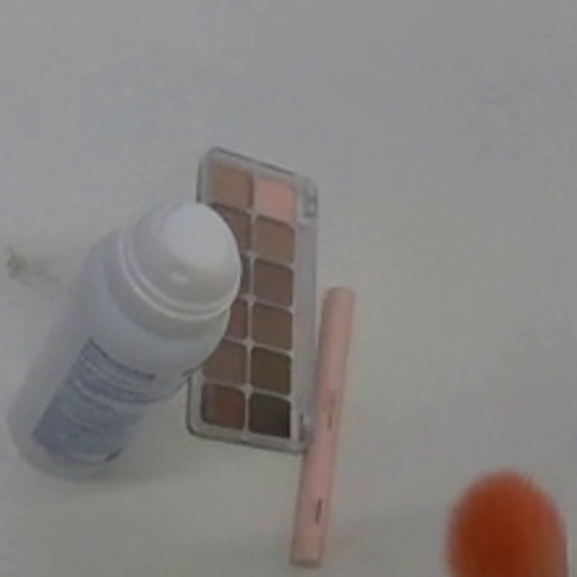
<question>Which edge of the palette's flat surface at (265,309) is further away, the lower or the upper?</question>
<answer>Upper.</answer>
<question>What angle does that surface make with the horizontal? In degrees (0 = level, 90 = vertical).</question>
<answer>2°.</answer>
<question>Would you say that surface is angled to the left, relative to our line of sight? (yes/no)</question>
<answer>No.</answer>
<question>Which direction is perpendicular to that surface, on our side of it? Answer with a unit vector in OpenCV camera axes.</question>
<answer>(0.44, -0.43, -0.79)</answer>
